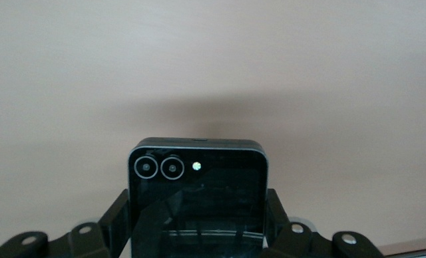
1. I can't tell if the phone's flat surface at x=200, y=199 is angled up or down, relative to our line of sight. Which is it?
Down.
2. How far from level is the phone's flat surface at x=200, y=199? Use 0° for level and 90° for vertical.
5 deg.
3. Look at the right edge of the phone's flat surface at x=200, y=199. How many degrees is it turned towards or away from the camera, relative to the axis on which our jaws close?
2 deg away.
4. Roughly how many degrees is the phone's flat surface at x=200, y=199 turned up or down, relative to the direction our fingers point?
2 deg down.
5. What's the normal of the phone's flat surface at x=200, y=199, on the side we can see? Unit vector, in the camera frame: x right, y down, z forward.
(0.02, 0.22, -0.98)
